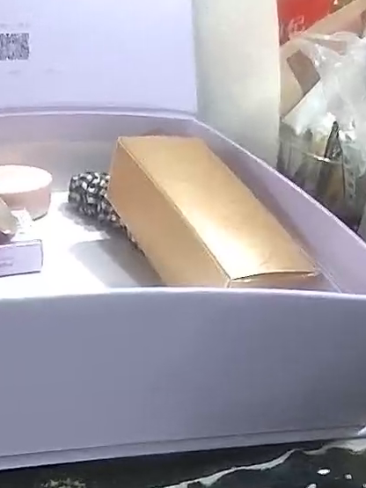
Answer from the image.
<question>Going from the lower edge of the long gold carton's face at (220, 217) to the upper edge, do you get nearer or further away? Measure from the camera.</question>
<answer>Further away.</answer>
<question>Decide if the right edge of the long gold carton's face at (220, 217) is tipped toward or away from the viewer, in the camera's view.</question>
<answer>Away from the viewer.</answer>
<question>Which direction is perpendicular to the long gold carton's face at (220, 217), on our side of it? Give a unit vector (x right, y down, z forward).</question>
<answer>[0.24, -0.76, -0.61]</answer>
